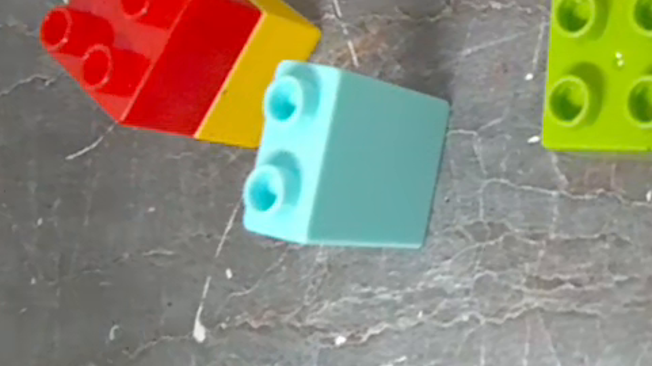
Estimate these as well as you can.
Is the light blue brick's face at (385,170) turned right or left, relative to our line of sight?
right
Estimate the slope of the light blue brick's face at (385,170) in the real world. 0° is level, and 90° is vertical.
85°
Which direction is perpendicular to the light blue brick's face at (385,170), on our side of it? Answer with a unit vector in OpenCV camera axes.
[0.67, 0.16, -0.72]
